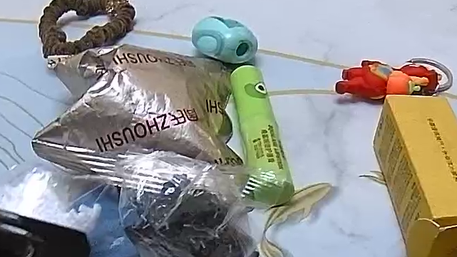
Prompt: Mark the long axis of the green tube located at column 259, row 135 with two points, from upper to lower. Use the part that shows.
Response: column 242, row 65 and column 276, row 204

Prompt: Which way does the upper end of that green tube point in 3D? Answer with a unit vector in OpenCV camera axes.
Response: (-0.12, -0.68, 0.72)

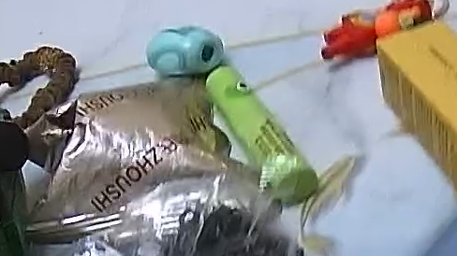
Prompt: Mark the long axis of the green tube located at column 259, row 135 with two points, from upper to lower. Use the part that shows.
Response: column 213, row 70 and column 304, row 201

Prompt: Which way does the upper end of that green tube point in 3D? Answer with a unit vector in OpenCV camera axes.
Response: (-0.35, -0.55, 0.76)

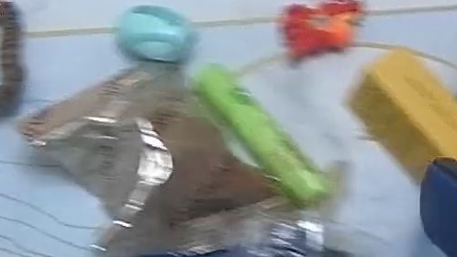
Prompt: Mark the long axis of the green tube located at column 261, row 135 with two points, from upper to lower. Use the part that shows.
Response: column 202, row 68 and column 320, row 202

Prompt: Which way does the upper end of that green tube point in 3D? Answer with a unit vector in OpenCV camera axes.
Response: (-0.62, -0.72, 0.30)

